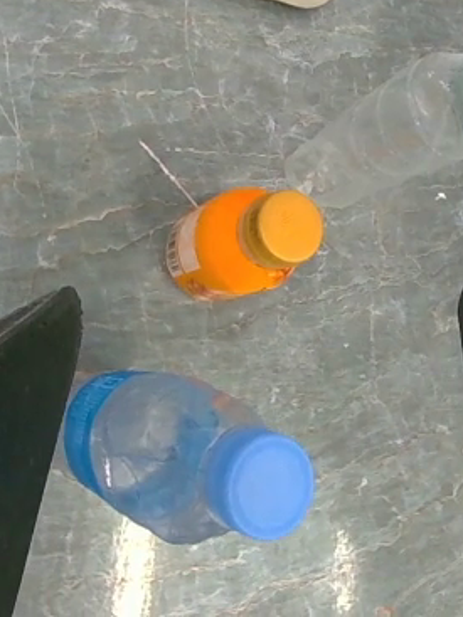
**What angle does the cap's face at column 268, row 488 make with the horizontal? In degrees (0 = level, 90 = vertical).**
3°

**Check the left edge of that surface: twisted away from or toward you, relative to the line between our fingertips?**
toward me

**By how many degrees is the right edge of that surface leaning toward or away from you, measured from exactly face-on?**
25° away from me

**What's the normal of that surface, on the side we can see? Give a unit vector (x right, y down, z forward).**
[0.37, -0.02, -0.93]

